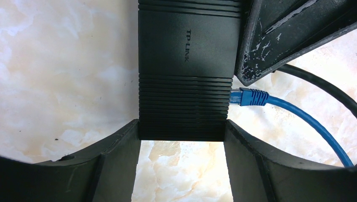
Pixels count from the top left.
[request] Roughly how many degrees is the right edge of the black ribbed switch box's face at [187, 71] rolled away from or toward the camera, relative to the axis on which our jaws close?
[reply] away from the camera by 3°
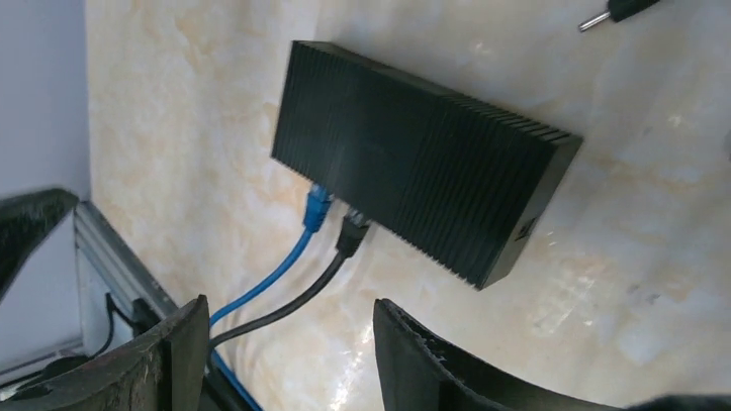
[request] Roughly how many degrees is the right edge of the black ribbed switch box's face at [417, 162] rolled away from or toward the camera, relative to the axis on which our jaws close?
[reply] toward the camera by 46°
